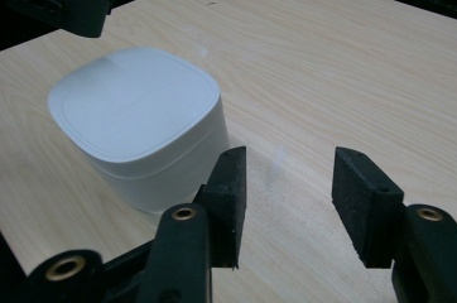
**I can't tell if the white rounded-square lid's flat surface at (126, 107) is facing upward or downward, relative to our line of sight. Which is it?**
Upward.

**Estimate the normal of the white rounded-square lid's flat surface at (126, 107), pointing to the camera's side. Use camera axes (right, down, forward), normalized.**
(-0.12, -0.61, -0.78)

